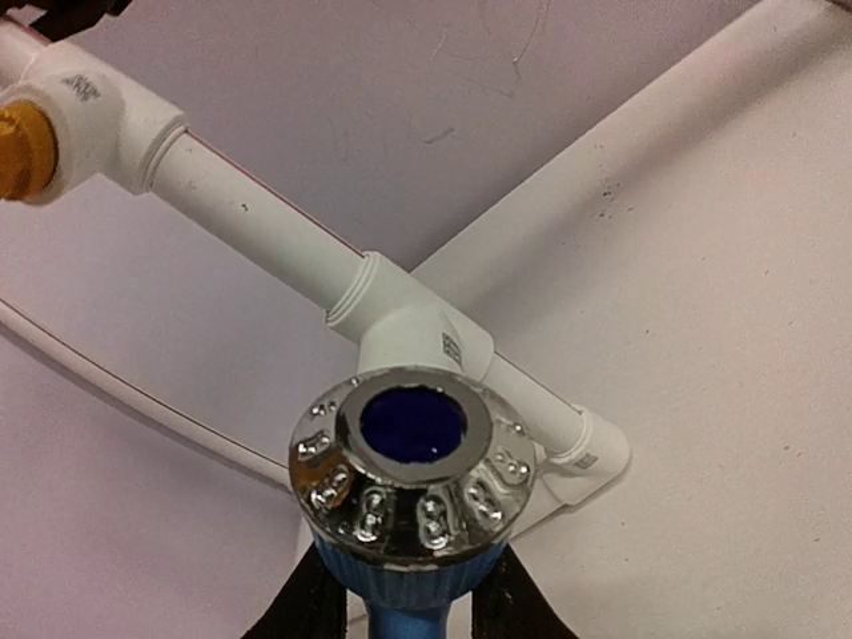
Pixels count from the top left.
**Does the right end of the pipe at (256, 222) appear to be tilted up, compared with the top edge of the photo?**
no

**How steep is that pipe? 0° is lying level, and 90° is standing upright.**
87°

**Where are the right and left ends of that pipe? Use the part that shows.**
(348, 287) and (163, 156)

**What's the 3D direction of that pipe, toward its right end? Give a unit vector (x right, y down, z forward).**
x=0.75, y=0.53, z=0.39

